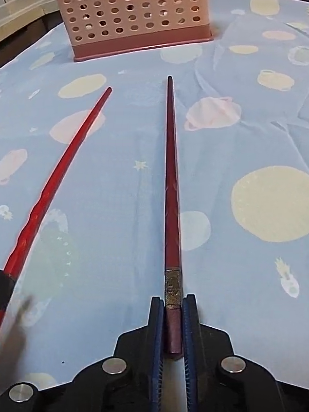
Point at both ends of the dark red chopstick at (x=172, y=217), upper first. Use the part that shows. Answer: (x=170, y=76) and (x=174, y=358)
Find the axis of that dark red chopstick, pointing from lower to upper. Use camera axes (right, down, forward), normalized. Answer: [0.03, -0.74, 0.67]
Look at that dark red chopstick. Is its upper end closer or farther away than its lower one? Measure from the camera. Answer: Farther away
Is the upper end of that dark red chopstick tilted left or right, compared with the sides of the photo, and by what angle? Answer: Left by 1°
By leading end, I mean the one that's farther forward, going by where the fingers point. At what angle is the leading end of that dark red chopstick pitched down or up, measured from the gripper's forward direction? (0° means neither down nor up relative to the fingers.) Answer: Up by 38°
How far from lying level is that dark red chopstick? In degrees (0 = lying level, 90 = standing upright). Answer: 1°
